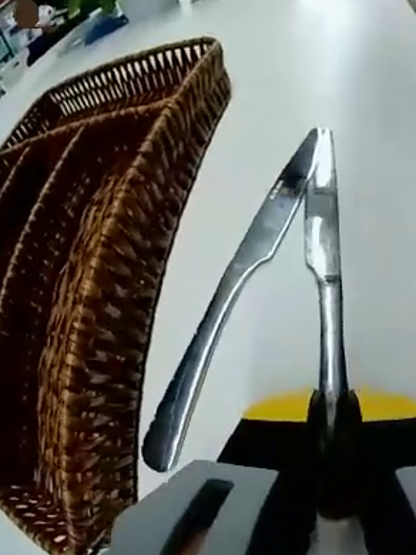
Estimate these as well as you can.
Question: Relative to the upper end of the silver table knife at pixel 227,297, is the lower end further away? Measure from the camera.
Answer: No.

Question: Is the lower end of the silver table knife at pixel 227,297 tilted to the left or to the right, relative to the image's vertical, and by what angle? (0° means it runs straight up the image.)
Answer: Left by 27 degrees.

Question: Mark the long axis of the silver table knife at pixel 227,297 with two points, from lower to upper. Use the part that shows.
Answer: 150,467 and 323,133

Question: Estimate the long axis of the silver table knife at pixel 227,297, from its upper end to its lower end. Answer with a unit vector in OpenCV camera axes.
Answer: (-0.49, 0.85, -0.18)

